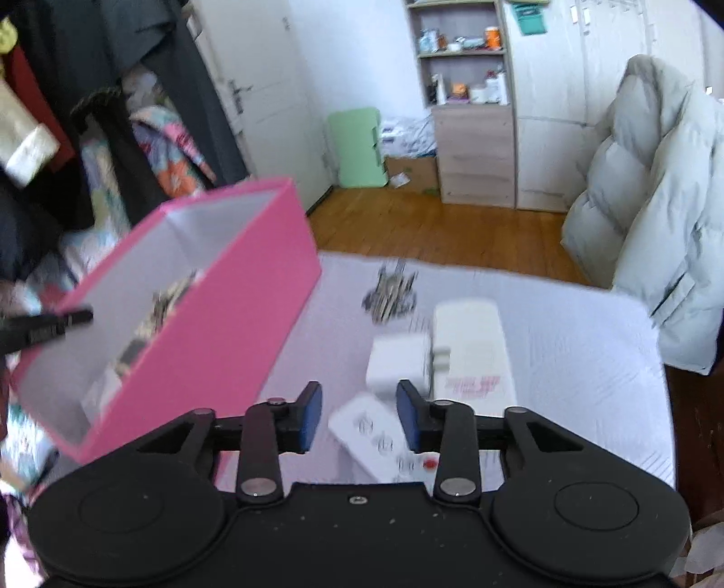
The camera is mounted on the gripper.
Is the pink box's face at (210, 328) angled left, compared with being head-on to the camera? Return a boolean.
False
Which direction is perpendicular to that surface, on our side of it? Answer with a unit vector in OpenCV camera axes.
x=0.95, y=0.03, z=-0.32
